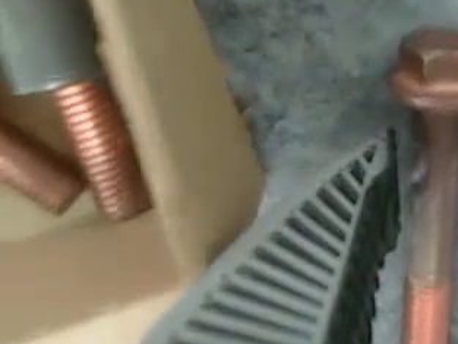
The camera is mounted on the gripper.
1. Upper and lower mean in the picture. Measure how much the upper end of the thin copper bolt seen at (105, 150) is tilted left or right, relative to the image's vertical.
Left by 21 deg.
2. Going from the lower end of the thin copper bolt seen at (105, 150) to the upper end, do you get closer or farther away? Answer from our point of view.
Closer.
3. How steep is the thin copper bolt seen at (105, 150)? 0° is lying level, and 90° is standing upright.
0 deg.
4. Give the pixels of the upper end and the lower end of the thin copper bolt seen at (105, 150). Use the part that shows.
(78, 81) and (131, 217)
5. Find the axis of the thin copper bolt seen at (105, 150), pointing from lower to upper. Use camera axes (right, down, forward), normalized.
x=-0.31, y=-0.91, z=-0.28
